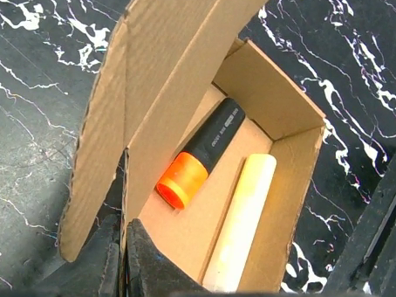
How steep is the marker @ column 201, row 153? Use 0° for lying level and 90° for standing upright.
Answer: 5°.
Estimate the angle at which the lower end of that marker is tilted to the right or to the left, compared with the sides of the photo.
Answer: 36° to the left.
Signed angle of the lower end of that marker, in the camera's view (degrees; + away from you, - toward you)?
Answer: -40
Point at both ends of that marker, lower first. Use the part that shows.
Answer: column 166, row 202 and column 237, row 102
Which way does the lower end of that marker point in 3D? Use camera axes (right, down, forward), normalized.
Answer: (-0.46, 0.63, -0.63)
